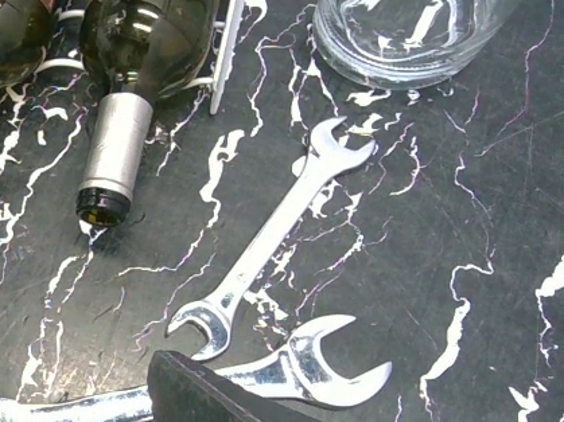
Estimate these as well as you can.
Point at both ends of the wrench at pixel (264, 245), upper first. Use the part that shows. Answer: (355, 123) and (183, 352)
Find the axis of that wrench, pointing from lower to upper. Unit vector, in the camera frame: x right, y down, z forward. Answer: [0.48, -0.72, 0.49]
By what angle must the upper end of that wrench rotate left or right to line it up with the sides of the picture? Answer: turn it 37 degrees left
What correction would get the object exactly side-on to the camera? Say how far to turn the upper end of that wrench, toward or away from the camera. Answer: turn it 28 degrees toward the camera
